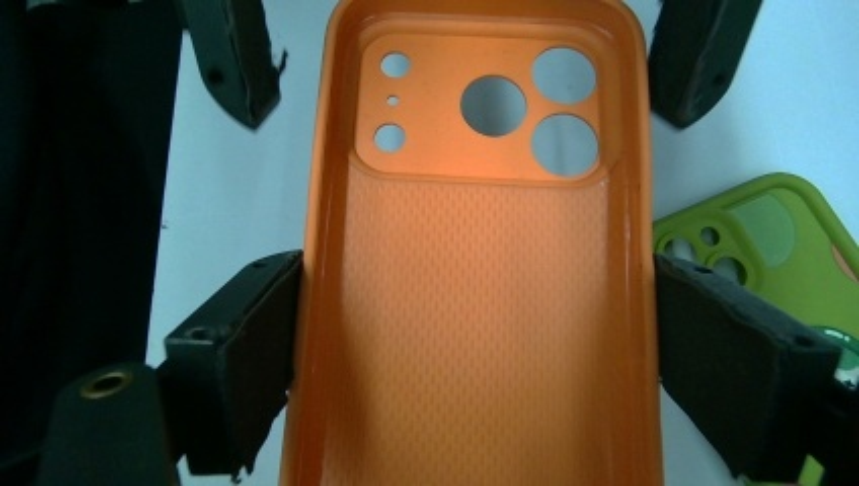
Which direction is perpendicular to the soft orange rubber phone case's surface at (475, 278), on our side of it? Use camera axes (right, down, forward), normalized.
x=0.00, y=-0.18, z=-0.98
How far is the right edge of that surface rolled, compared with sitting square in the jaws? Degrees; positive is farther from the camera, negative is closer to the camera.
0
